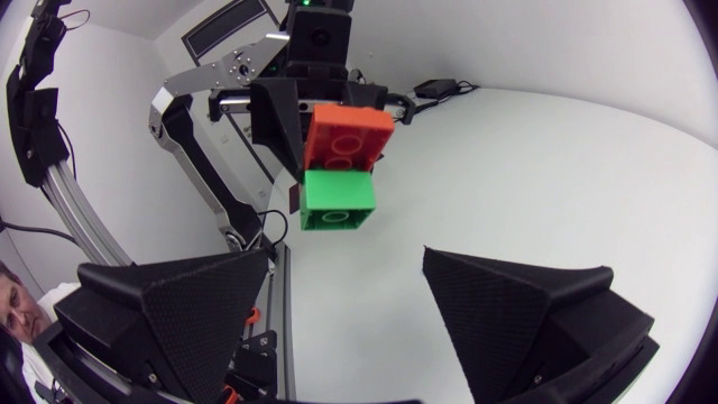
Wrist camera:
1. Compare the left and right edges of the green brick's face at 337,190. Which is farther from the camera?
Right
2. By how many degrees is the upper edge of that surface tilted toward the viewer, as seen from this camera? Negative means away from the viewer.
-23
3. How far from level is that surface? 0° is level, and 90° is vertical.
55 degrees
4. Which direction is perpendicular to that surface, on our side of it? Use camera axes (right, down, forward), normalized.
[0.21, -0.35, -0.91]
